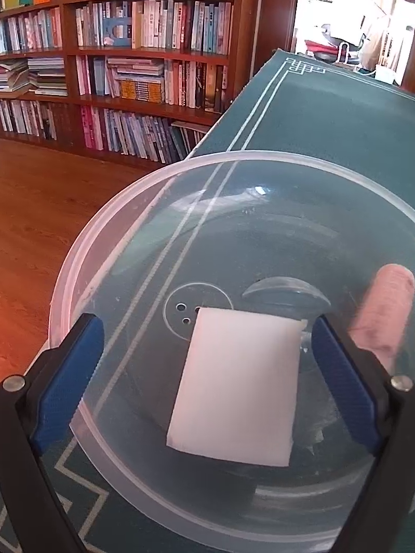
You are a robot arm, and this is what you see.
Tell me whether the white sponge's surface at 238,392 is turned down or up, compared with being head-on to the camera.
Up
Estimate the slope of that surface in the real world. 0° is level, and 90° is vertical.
3 degrees
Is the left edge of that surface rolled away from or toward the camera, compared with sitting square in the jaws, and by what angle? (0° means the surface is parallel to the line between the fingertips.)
Toward by 1 degree
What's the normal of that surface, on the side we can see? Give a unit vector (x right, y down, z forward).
x=0.03, y=-0.54, z=-0.84
